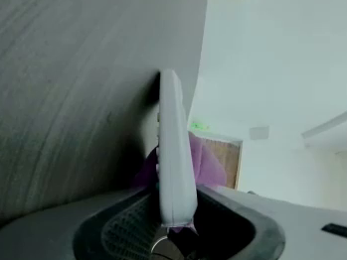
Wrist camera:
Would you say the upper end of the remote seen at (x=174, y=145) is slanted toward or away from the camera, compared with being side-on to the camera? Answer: away
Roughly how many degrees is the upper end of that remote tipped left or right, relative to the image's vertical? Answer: left by 3°
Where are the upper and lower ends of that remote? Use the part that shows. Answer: (x=170, y=69) and (x=179, y=227)
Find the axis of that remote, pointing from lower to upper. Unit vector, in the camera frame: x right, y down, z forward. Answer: (-0.04, -0.80, 0.60)
